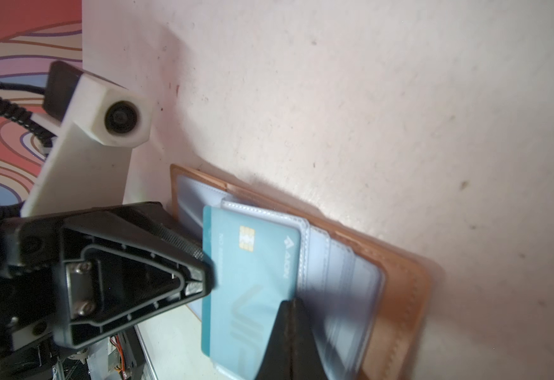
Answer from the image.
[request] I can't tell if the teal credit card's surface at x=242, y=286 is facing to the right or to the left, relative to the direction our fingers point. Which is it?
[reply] left
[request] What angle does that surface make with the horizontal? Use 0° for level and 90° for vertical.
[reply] 6°
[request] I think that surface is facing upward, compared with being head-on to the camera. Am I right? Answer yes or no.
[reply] no
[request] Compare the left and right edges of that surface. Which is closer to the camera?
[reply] right
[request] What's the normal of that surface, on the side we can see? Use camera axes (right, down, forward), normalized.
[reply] [-0.57, 0.13, -0.81]
